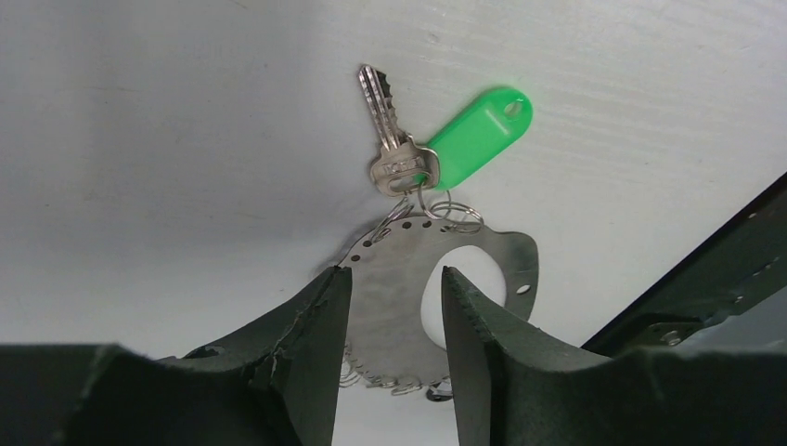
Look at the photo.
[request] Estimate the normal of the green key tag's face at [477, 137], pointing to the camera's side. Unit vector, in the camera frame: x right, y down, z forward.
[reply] x=0.14, y=0.71, z=-0.69
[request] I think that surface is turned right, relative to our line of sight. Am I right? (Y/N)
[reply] Y
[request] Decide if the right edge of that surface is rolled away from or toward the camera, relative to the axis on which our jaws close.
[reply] Away.
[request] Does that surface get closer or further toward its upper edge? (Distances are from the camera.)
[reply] Closer.
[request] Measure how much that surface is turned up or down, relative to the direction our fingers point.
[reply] Up by 4°.
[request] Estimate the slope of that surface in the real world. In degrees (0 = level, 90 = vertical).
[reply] 3°.
